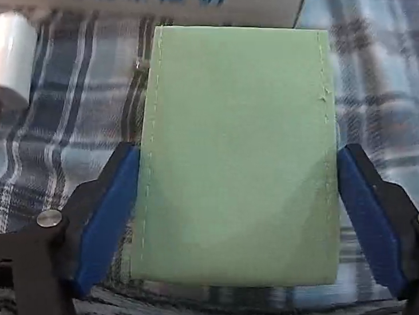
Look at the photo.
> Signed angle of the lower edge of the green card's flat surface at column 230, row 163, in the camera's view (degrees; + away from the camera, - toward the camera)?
-10
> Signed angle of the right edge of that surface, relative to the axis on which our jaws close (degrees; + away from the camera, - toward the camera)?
-1
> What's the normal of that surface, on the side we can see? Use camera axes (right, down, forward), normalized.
(-0.09, -0.19, -0.98)
